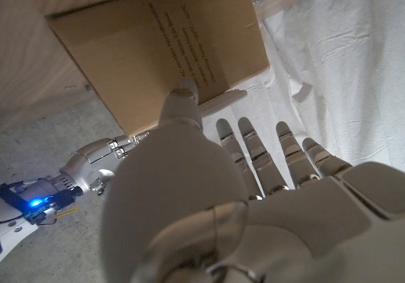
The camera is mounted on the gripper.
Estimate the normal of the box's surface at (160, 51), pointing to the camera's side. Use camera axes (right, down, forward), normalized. x=0.15, y=0.23, z=-0.96
